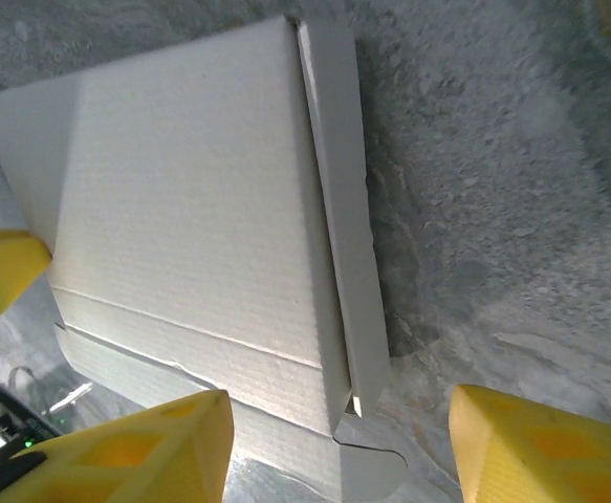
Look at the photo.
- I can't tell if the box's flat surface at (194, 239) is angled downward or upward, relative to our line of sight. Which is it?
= Down.
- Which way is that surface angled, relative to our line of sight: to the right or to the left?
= Left.
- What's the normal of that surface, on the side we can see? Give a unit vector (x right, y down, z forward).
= (-0.59, 0.31, -0.75)
